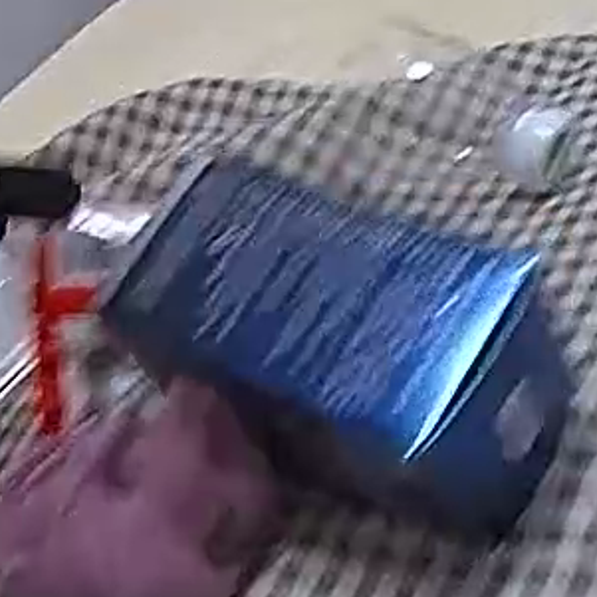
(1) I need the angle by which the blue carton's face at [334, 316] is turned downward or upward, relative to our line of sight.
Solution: up by 35°
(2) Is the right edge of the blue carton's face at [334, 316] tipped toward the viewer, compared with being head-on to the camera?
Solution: yes
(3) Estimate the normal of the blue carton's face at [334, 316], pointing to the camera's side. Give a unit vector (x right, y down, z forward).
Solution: (-0.42, -0.54, -0.73)
